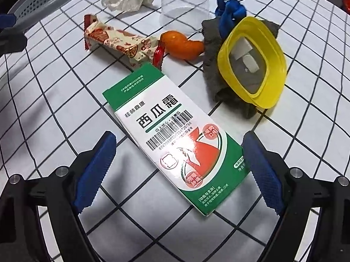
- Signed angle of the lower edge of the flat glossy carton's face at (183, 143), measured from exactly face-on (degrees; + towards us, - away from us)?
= 15
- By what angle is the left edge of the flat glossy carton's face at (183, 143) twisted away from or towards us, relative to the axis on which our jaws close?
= away from us by 2 degrees
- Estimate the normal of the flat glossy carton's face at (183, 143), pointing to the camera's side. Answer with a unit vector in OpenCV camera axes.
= [-0.05, -0.33, -0.94]
